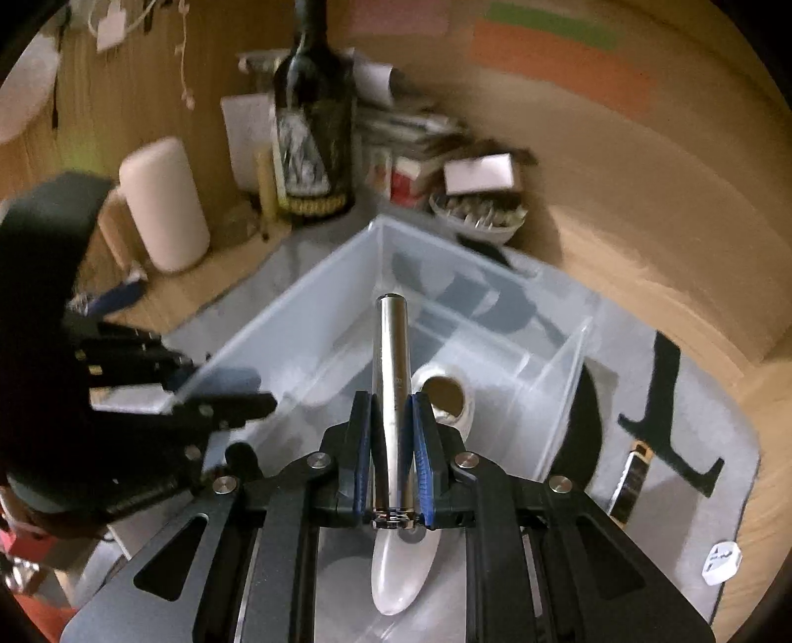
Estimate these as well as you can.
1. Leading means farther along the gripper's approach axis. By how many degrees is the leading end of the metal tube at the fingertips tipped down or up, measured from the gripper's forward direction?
34 degrees up
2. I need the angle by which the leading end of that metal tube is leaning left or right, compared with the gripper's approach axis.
0 degrees
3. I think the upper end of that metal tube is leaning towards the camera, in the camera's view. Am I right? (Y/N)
N
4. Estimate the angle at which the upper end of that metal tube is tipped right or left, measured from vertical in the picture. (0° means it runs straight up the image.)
0 degrees
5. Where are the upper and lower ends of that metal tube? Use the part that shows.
[391, 293] and [393, 528]
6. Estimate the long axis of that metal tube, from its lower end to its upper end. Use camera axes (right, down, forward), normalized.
[-0.02, -0.74, 0.67]
